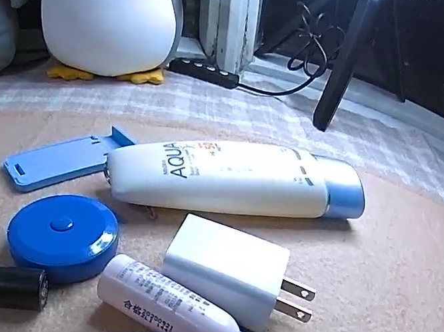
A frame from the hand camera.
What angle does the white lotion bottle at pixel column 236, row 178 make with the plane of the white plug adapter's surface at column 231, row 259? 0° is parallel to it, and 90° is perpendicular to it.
3 degrees
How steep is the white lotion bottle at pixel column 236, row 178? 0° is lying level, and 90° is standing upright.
0 degrees
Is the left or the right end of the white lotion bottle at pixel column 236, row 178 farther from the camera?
The right end
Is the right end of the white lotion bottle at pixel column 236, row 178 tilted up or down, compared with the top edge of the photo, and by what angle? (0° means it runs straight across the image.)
5 degrees down
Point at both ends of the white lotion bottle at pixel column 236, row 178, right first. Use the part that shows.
column 365, row 196 and column 106, row 173
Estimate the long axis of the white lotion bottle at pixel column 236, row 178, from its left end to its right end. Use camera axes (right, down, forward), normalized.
[0.96, 0.05, 0.28]
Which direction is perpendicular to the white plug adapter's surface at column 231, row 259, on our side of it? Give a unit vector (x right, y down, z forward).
[0.14, -0.84, -0.52]
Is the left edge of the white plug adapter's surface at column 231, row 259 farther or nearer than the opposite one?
Nearer
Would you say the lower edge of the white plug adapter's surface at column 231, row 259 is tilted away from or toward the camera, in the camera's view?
Toward the camera
